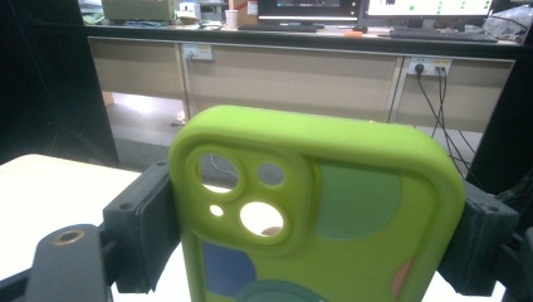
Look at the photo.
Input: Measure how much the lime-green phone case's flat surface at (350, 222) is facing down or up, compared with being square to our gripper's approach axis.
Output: down by 4 degrees
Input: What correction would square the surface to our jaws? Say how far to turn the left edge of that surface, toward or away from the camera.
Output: turn it toward the camera by 11 degrees
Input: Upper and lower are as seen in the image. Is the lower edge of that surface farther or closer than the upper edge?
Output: farther
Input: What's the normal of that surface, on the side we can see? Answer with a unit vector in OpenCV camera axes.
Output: x=-0.19, y=0.36, z=-0.91
